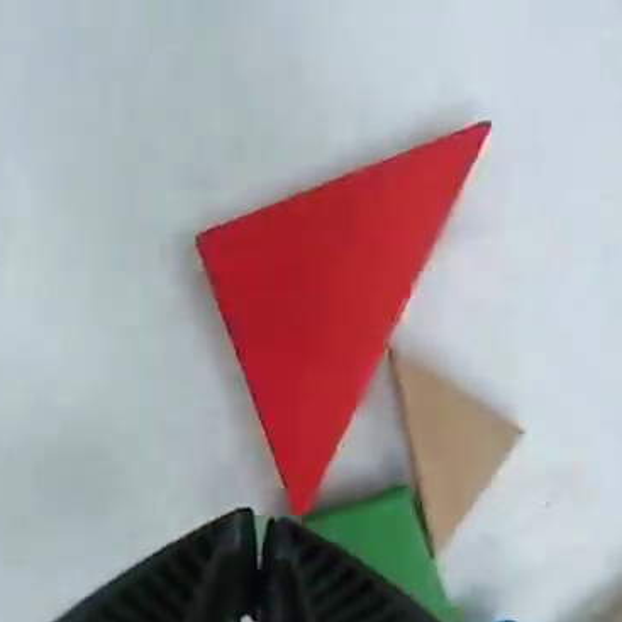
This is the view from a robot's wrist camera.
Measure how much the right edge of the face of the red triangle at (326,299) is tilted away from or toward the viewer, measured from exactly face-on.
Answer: Toward the viewer by 1°.
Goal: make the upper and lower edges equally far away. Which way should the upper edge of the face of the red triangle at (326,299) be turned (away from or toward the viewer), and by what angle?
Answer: Turn it toward the viewer by 2°.
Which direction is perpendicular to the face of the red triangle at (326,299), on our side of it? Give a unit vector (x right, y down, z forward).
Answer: x=-0.04, y=-0.01, z=-1.00
